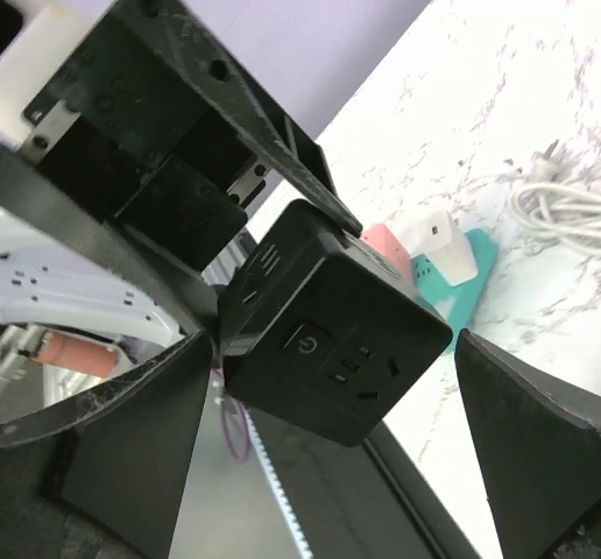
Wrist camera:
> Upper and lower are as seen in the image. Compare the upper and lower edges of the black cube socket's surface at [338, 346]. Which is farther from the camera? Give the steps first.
Normal (right, down, forward): (0.17, 0.41, -0.89)
Result: lower
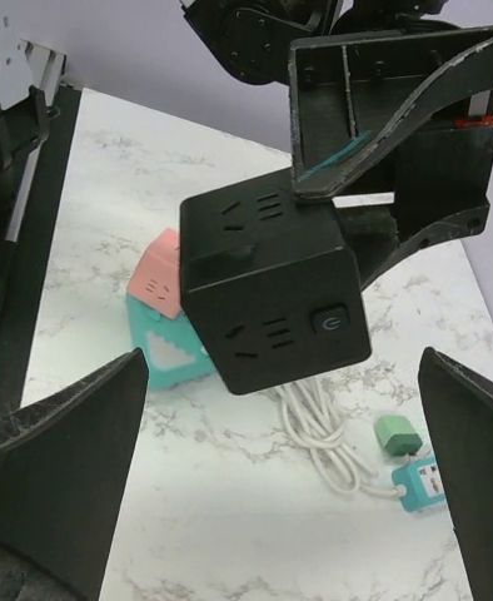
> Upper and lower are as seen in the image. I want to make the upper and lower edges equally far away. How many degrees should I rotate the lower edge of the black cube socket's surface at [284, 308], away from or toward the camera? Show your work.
Normal (right, down, forward): (0.09, 0.65, -0.76)
Result: turn it 42° toward the camera
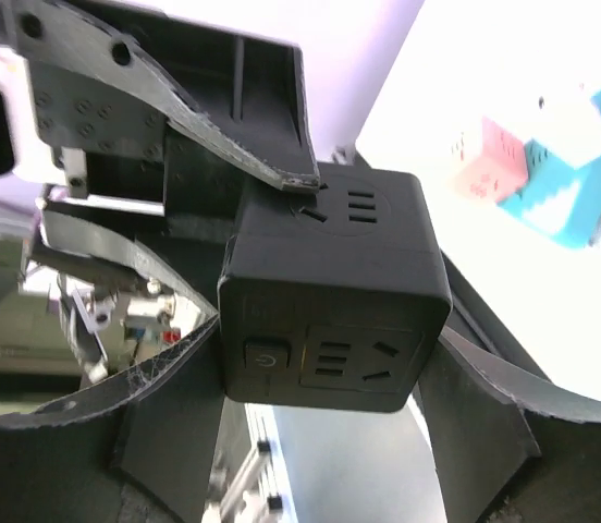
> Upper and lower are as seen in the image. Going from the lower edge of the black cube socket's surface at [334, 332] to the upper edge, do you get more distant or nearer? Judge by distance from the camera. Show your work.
Normal (right, down, forward): (-0.06, 0.67, -0.74)
Result: nearer
